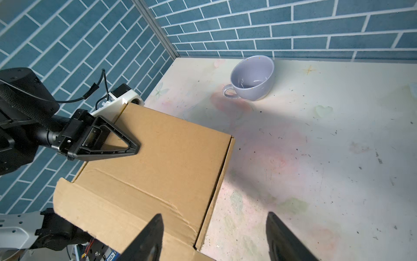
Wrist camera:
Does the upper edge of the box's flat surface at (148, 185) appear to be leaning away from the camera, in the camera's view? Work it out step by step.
Normal (right, down, forward): (-0.11, -0.44, -0.89)
Result: yes
